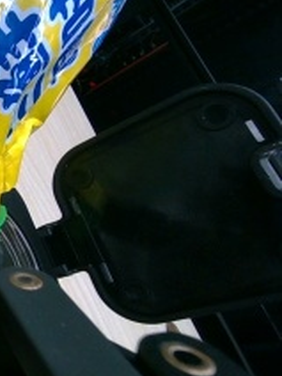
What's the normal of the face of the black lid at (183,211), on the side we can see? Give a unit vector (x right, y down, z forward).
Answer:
x=-0.17, y=-0.03, z=-0.99
